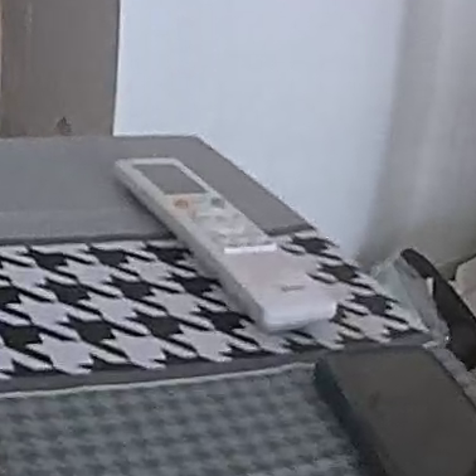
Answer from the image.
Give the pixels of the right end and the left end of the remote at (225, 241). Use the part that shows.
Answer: (320, 333) and (123, 153)
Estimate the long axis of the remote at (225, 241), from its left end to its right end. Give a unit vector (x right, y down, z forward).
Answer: [0.55, 0.44, -0.71]
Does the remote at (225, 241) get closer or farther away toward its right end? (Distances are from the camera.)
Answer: Closer.
